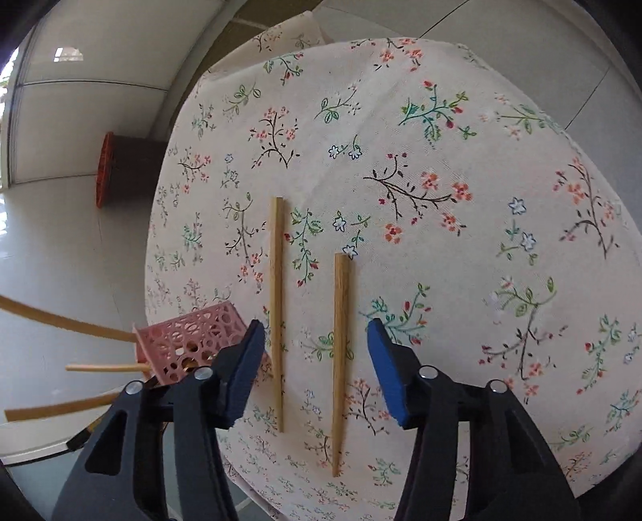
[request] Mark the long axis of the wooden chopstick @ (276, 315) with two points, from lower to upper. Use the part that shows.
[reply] (280, 432) and (277, 197)
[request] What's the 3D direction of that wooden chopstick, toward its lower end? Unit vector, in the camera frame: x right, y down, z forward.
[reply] (-0.05, 0.98, 0.21)
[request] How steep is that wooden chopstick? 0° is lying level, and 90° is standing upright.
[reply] 0 deg
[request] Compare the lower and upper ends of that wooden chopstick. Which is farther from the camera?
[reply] lower
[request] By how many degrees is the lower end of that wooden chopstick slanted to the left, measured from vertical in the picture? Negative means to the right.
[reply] -1
